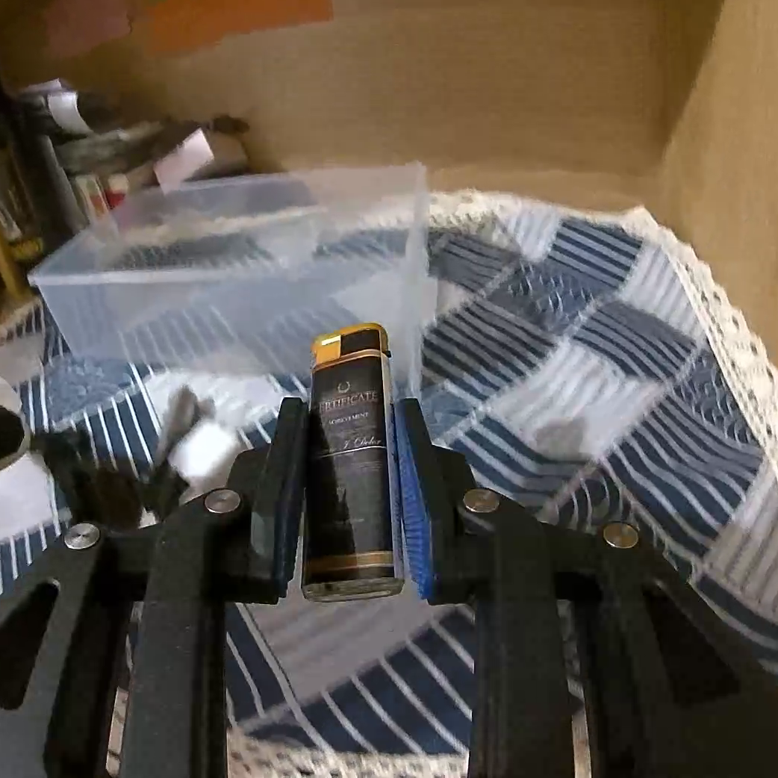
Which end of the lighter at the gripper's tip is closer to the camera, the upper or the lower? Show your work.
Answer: Ends: lower (354, 601); upper (345, 323)
Axis, upper to lower (right, down, forward): (0.08, 0.80, -0.59)
Result: the lower end
